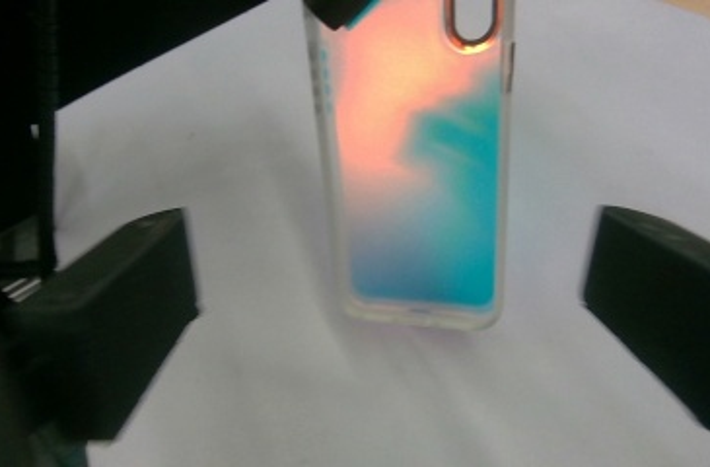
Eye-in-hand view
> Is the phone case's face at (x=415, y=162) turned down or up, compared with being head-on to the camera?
Down.
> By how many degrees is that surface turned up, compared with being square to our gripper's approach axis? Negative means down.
-7
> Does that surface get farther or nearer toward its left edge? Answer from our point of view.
Farther.
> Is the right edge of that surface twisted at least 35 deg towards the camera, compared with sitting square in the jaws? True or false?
False.
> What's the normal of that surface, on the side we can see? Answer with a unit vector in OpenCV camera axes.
(-0.28, 0.40, -0.87)
